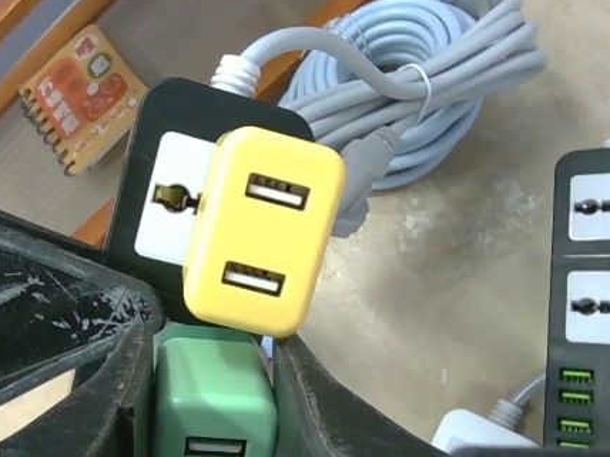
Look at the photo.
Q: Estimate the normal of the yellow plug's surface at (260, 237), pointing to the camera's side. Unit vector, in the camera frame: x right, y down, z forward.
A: [0.15, -0.01, -0.99]
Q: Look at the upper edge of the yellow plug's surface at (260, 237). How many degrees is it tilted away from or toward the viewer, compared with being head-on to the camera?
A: 0°
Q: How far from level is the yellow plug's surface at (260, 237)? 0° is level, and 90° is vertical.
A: 30°
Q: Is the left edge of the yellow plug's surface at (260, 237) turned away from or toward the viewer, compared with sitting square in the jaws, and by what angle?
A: 1° toward the viewer
